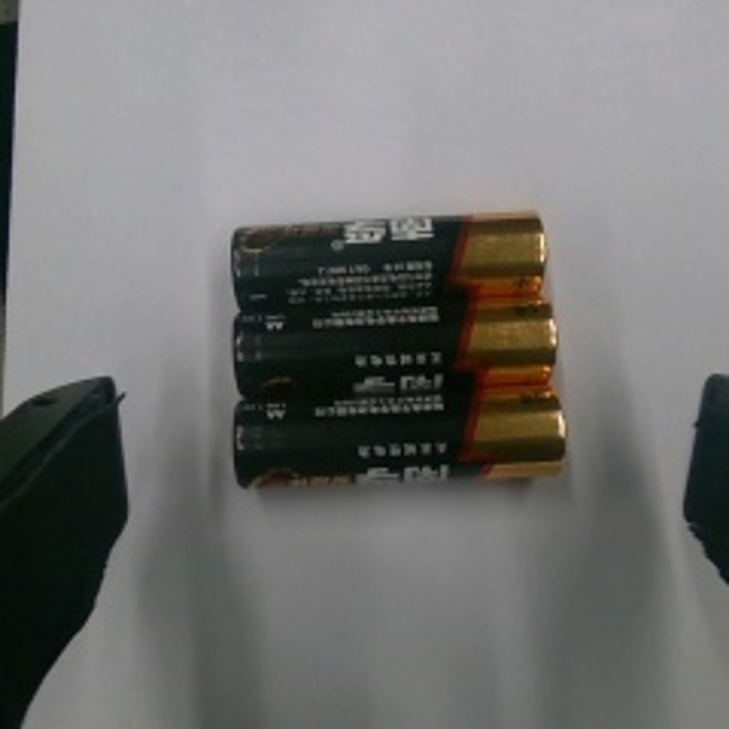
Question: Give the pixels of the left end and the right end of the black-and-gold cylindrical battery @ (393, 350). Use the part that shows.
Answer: (234, 356) and (557, 343)

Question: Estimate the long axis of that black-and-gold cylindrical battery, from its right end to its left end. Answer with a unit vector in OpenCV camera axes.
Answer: [-1.00, 0.04, 0.03]

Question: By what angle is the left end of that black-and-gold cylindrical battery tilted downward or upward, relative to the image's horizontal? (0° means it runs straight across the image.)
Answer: Down by 2°.

